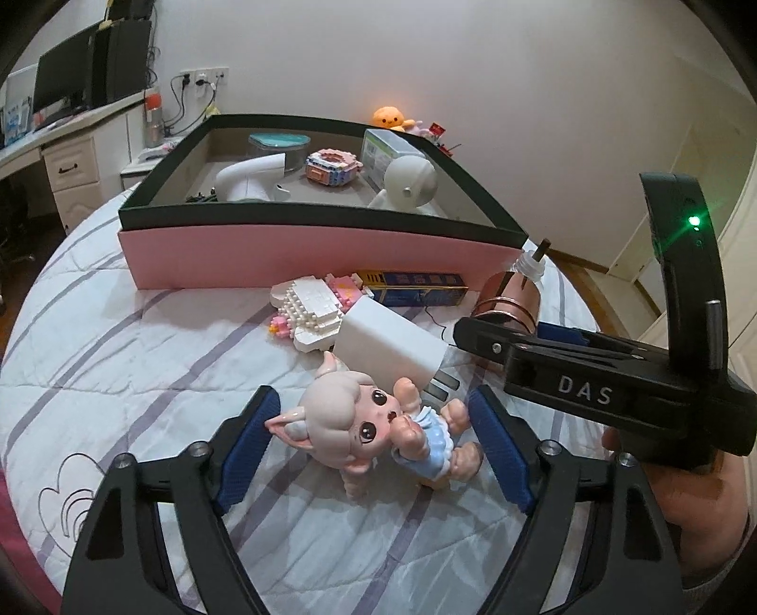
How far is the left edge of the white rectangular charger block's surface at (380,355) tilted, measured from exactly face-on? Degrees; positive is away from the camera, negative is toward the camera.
22
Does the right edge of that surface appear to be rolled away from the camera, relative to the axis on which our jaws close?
no
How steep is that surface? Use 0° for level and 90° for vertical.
73°
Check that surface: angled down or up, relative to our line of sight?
down
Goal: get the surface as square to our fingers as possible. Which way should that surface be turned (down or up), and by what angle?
turn it 6° up
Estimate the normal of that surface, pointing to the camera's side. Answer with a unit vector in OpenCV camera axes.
x=-0.34, y=0.33, z=-0.88
